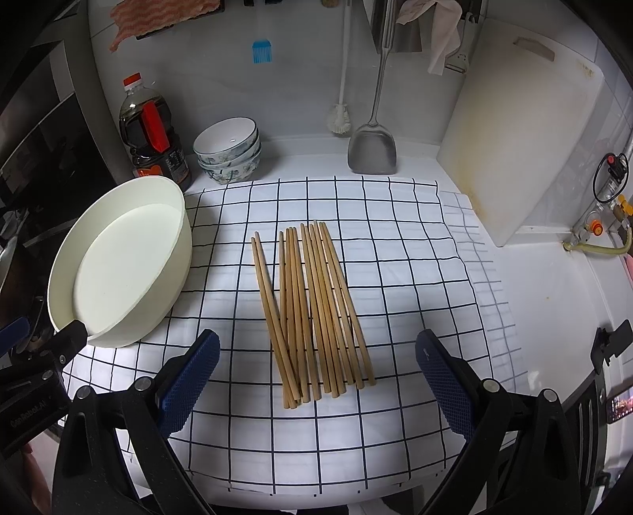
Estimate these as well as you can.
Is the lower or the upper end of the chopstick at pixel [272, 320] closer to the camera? Lower
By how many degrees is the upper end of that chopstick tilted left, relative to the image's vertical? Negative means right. 13
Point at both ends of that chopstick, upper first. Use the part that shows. [254, 232] and [295, 406]
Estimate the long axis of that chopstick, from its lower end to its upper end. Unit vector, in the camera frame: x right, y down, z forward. [-0.29, -0.78, 0.56]
